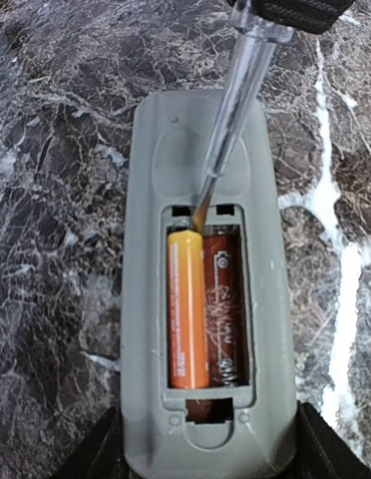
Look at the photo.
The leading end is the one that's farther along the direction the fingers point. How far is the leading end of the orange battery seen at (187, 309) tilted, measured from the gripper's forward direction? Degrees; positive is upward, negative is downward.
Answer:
48
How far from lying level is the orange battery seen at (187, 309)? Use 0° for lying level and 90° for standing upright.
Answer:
2°
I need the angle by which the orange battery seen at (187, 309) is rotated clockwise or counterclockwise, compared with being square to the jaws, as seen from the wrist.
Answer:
CCW by 1°
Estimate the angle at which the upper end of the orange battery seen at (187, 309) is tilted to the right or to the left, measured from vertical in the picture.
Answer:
Left by 1°
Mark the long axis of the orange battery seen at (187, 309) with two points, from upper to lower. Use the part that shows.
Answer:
(186, 230) and (188, 388)
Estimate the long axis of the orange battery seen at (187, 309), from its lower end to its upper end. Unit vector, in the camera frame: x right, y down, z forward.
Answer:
x=-0.01, y=-0.95, z=0.31
